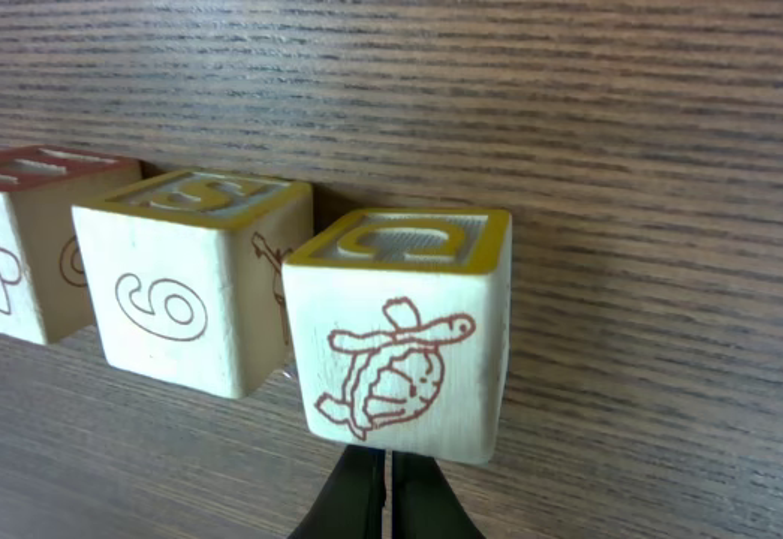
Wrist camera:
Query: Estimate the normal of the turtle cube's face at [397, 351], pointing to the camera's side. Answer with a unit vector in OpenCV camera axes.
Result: x=-0.23, y=0.37, z=-0.90
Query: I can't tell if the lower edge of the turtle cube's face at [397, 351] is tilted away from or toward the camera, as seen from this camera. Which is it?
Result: away
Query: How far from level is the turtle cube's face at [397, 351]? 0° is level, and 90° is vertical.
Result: 4°
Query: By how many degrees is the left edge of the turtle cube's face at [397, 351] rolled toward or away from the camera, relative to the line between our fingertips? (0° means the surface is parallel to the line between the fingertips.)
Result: 13° away
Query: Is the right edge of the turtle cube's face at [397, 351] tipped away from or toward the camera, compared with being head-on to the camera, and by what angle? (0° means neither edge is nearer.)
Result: 15° toward
